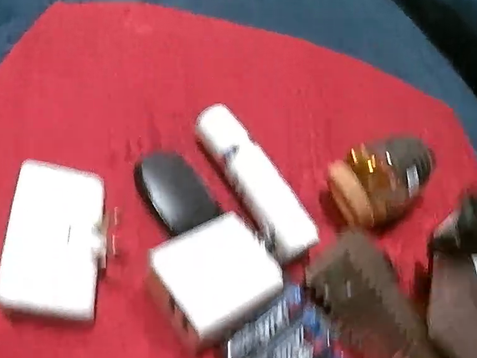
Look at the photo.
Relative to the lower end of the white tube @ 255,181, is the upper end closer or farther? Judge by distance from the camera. Farther.
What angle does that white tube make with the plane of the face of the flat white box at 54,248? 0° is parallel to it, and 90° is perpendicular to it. 4°.
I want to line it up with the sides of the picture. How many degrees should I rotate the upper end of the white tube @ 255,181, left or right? Turn it 35° right.
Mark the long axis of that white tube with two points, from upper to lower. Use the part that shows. 201,111 and 304,255
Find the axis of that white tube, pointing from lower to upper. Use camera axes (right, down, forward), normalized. [-0.53, -0.76, 0.36]
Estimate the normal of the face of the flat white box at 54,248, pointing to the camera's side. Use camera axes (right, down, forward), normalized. [0.50, -0.58, -0.64]
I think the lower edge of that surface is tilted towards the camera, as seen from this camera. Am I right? Yes.
